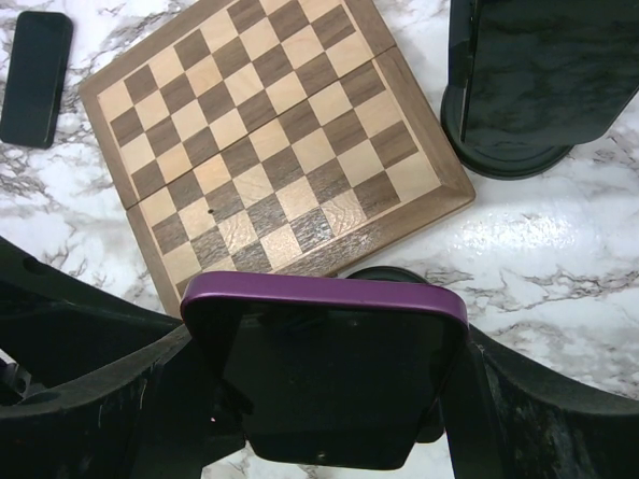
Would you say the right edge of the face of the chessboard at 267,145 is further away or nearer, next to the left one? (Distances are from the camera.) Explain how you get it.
Normal (right, down, forward): [-0.30, -0.09, -0.95]
Result: Nearer
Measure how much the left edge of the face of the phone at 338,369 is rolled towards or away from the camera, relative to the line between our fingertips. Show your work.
Normal (right, down, forward): [-0.10, 0.71, -0.69]
Line between the fingertips: [1.00, -0.01, -0.07]
Result: 4 deg away
